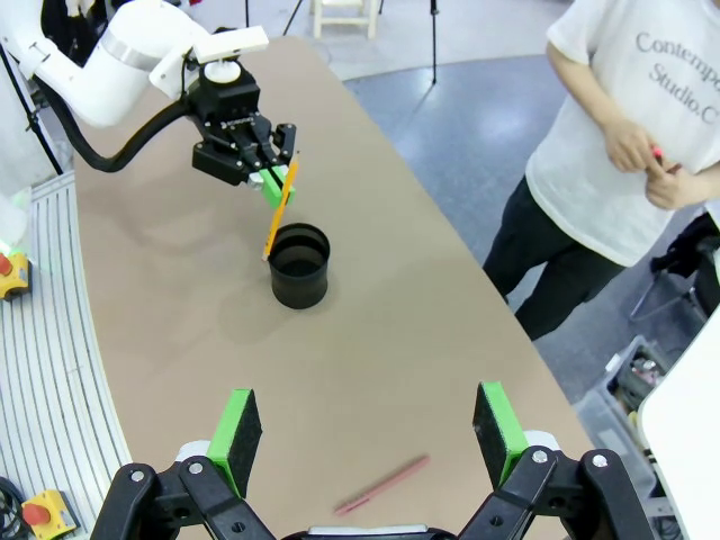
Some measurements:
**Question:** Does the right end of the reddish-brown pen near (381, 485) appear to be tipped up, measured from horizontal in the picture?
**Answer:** yes

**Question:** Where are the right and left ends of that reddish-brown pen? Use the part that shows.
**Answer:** (427, 455) and (334, 513)

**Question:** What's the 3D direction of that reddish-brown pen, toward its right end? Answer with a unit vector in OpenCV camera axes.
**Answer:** (0.85, -0.42, 0.33)

